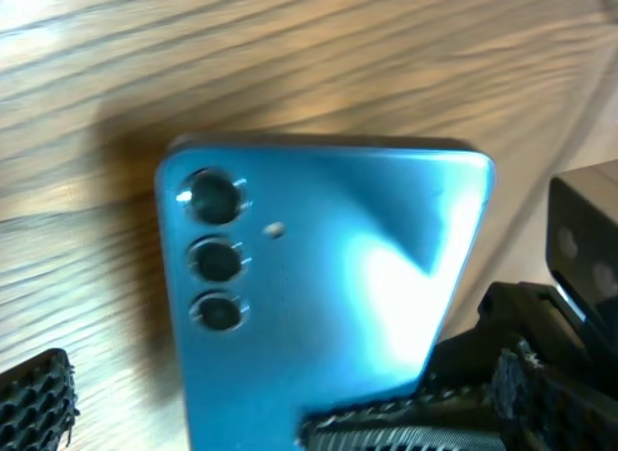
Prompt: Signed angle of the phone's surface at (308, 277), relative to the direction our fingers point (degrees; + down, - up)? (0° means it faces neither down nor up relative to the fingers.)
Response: 4

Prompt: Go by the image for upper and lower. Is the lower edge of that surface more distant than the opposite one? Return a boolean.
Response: true

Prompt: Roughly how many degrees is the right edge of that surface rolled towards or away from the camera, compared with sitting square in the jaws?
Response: 3 deg away from the camera

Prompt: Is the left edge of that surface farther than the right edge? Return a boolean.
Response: false

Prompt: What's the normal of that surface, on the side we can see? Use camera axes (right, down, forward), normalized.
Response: [0.14, 0.50, -0.85]

